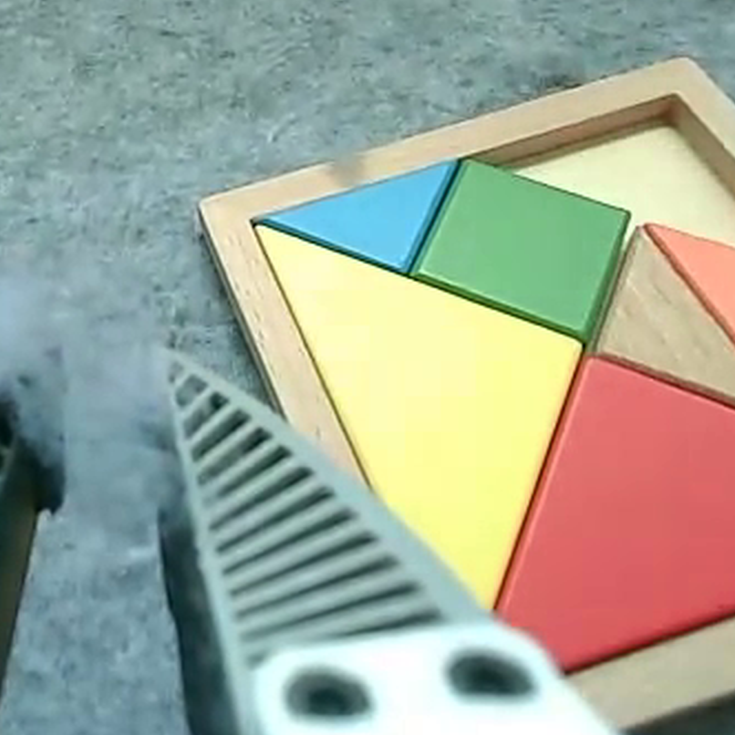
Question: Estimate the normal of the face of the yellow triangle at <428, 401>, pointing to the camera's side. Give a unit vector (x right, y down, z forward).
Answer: (0.07, -0.49, -0.87)

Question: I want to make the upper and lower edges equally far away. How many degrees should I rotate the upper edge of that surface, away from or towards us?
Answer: turn it towards us by 28 degrees

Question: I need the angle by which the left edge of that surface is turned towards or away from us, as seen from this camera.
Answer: towards by 8 degrees

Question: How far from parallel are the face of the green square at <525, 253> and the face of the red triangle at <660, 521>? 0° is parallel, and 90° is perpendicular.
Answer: 1 degree

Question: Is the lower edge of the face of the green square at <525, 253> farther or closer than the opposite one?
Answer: closer

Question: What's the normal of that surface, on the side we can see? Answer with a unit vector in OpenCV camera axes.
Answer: (0.08, -0.49, -0.87)

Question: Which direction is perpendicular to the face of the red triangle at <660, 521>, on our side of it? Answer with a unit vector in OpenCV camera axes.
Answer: (0.09, -0.48, -0.87)

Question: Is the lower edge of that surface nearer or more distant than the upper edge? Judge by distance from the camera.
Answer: nearer

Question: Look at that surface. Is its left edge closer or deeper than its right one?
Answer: closer

